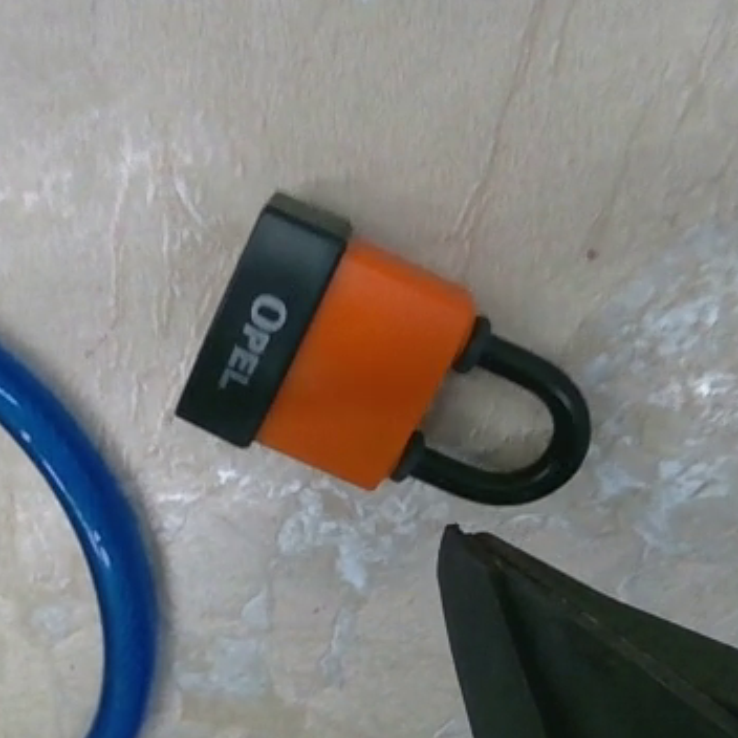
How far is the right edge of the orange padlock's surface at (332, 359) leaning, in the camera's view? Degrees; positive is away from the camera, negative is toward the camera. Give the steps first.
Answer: Normal (right, down, forward): (-0.04, 0.37, -0.93)
Result: -5
